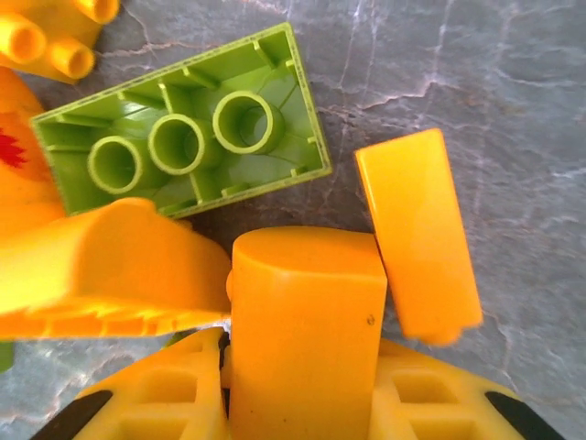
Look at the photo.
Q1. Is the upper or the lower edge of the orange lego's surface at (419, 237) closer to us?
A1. Upper.

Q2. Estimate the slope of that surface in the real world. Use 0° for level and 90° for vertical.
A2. 2°.

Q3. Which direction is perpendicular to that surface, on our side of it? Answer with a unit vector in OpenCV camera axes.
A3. x=-0.16, y=0.14, z=-0.98

